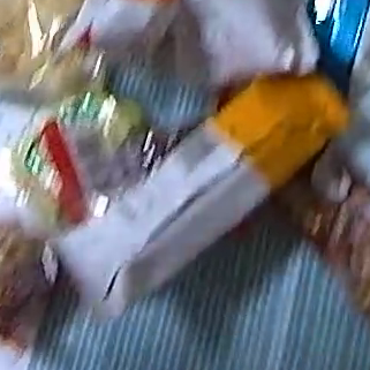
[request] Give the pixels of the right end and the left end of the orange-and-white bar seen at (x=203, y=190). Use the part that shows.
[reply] (x=325, y=75) and (x=76, y=298)
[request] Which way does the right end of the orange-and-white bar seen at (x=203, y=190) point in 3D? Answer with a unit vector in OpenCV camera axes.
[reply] x=0.74, y=-0.67, z=0.00
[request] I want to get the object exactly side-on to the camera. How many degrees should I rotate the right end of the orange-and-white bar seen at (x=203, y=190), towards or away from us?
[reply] turn it 1 degree towards us
